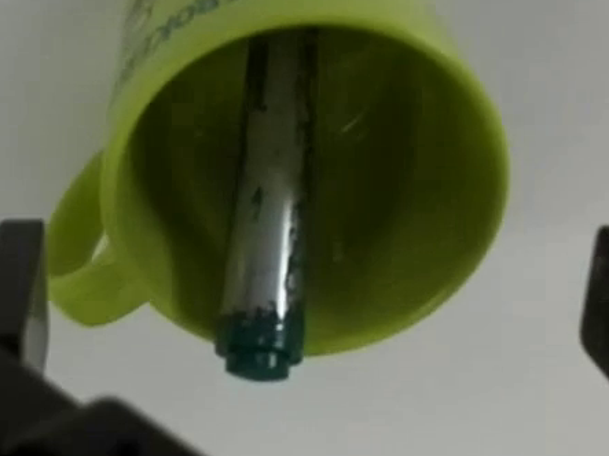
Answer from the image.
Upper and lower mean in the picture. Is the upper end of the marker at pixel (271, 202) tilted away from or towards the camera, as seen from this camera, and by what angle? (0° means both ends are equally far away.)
away from the camera by 26°
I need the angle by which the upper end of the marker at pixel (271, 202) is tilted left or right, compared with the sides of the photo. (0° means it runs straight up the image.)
right by 5°
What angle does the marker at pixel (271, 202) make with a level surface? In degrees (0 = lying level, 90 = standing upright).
56°
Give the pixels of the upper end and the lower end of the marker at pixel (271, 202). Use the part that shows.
(286, 27) and (254, 380)
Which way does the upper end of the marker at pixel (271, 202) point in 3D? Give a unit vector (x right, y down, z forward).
(0.07, -0.91, 0.41)
